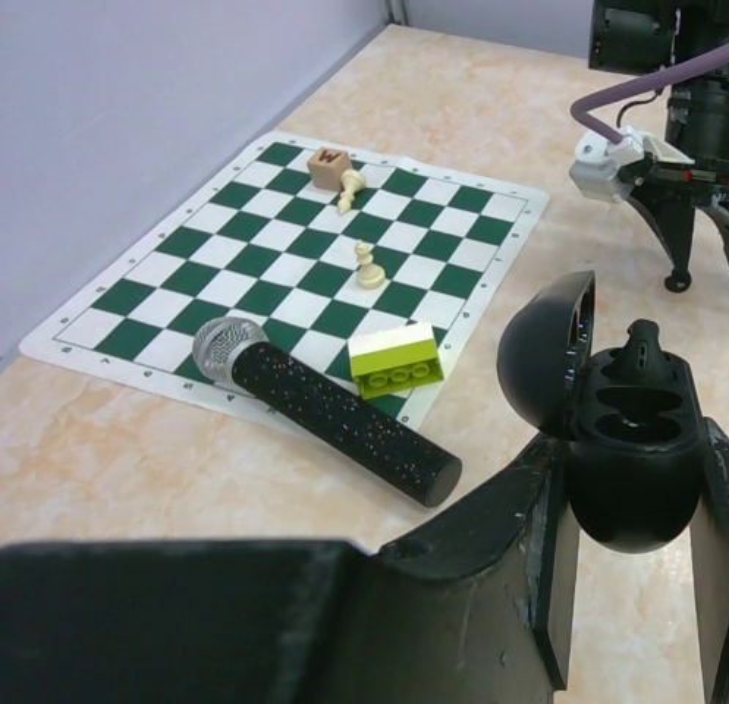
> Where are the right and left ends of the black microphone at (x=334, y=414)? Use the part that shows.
(x=453, y=489) and (x=200, y=329)
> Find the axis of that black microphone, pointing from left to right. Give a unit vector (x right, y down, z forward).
(0.70, 0.45, -0.55)
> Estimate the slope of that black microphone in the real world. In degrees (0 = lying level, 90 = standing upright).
2°
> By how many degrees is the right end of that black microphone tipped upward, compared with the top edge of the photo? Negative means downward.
-32
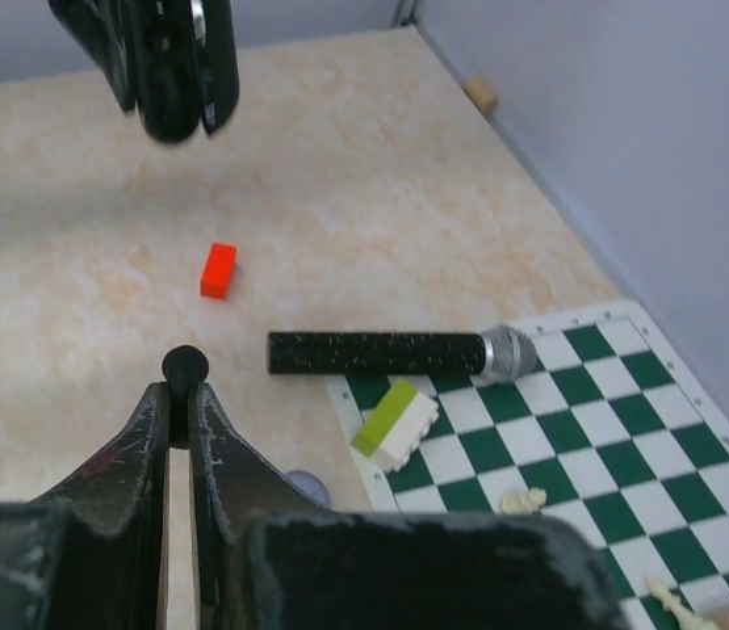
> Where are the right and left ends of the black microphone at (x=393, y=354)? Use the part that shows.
(x=536, y=354) and (x=268, y=353)
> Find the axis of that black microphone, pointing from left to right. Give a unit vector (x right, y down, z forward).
(0.97, 0.00, 0.25)
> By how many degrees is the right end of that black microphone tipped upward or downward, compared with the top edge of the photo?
0°
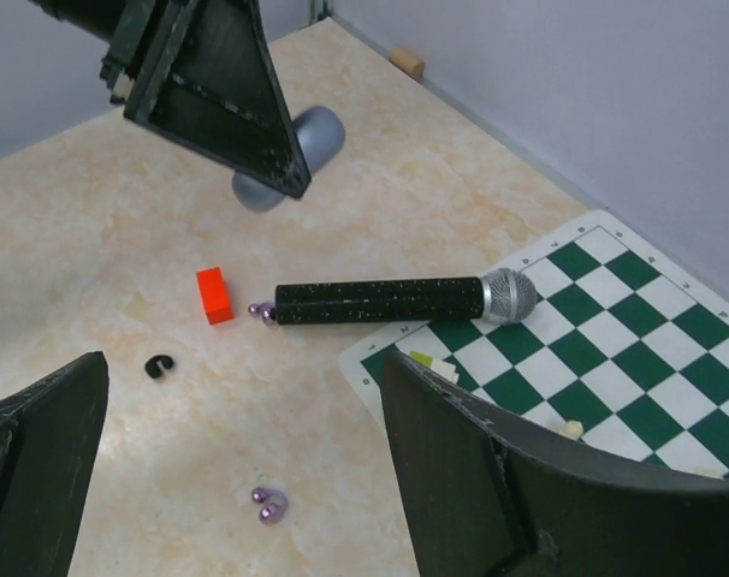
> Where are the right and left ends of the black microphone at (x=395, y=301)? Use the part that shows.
(x=537, y=294) and (x=268, y=307)
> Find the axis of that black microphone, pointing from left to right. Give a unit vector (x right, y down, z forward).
(1.00, -0.05, 0.06)
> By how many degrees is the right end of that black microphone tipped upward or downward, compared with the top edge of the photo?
up by 3°
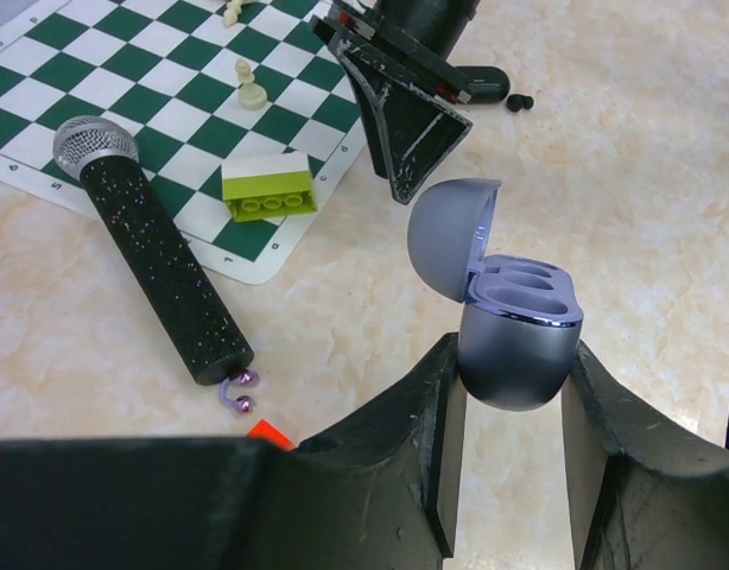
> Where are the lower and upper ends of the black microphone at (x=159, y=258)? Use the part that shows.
(x=232, y=377) and (x=74, y=118)
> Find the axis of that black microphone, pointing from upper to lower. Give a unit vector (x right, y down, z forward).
(0.53, 0.76, -0.38)
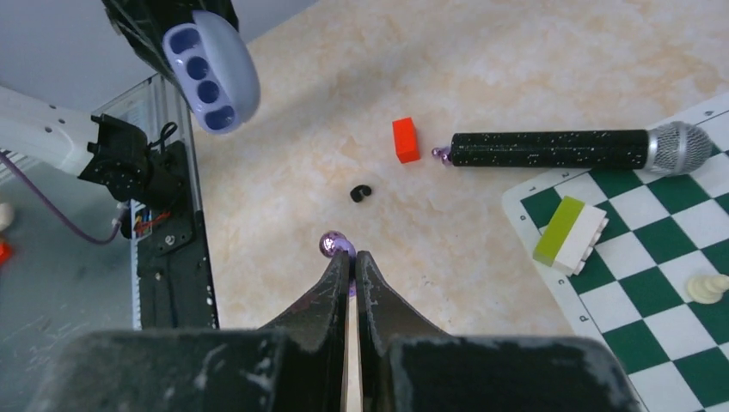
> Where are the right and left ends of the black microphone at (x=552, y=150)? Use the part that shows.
(x=711, y=148) and (x=433, y=151)
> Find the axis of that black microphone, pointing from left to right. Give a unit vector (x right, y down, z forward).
(0.90, 0.05, -0.43)
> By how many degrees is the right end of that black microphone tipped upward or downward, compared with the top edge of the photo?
up by 1°
